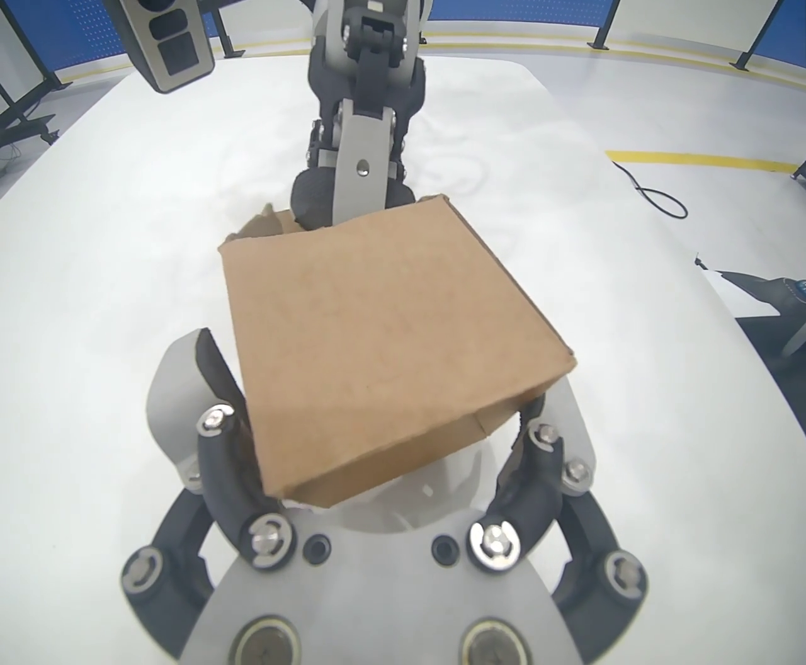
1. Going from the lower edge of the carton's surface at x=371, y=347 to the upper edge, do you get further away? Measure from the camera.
Yes.
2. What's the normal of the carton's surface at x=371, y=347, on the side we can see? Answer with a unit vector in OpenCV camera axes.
x=0.03, y=-0.54, z=-0.84
